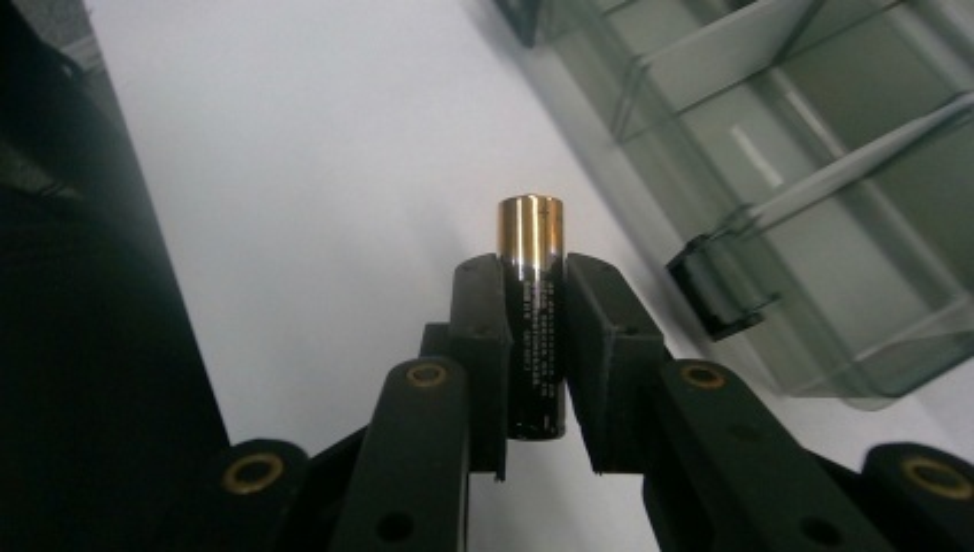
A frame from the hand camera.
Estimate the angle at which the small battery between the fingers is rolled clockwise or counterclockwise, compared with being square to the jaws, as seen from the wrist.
1 degree counterclockwise.
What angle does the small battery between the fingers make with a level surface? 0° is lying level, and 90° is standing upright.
7 degrees.
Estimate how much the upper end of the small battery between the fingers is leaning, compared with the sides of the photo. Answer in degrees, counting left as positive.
2
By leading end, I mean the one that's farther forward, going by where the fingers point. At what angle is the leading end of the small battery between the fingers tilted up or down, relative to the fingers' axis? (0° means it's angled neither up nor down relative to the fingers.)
64 degrees up.
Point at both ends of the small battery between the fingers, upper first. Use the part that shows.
(532, 195) and (539, 440)
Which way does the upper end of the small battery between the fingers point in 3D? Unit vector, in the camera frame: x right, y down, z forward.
x=-0.02, y=-0.99, z=0.14
